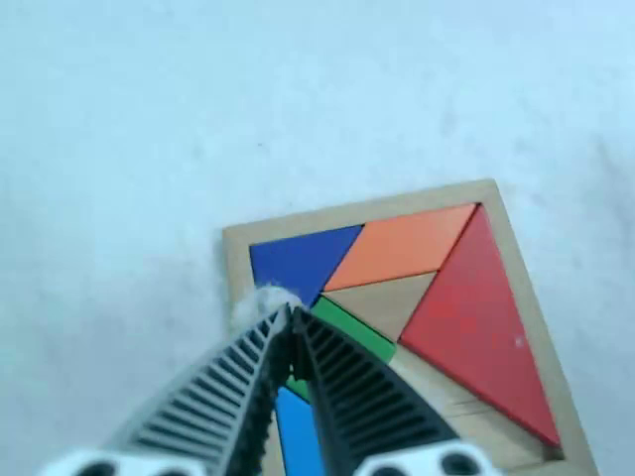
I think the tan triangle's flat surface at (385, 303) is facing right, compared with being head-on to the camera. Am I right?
yes

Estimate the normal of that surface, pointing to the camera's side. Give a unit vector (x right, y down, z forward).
(0.09, -0.16, -0.98)

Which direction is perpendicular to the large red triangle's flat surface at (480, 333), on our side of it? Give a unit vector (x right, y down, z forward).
(0.07, -0.24, -0.97)

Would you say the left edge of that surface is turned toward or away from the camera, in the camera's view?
toward

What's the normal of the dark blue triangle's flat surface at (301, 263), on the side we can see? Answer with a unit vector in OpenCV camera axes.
(0.02, -0.25, -0.97)

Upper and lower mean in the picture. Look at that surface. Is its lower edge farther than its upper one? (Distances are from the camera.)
no

